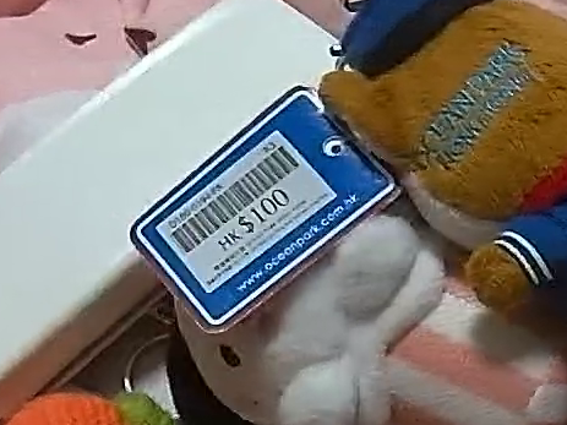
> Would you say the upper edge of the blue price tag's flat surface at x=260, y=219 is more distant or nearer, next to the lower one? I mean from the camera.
more distant
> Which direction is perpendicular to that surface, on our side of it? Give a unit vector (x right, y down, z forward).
(-0.22, -0.32, -0.92)
